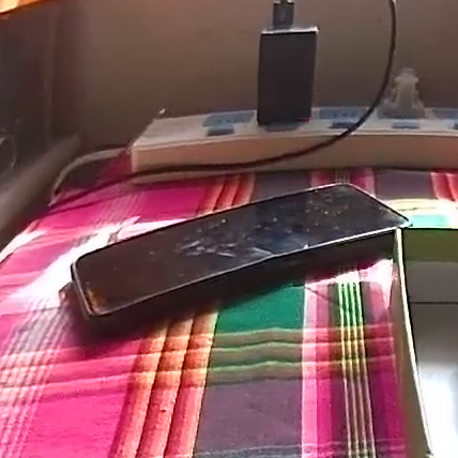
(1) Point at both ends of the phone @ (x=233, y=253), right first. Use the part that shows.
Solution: (x=404, y=214) and (x=68, y=308)
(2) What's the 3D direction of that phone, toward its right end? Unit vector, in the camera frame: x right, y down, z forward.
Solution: x=0.94, y=-0.20, z=0.27
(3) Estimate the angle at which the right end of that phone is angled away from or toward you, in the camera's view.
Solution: Away by 17 degrees
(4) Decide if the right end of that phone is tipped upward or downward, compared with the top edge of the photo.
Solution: Up
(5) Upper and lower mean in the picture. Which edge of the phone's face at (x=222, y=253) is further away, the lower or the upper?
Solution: Upper
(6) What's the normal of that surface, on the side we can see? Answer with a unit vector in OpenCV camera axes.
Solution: x=-0.09, y=-0.92, z=-0.39
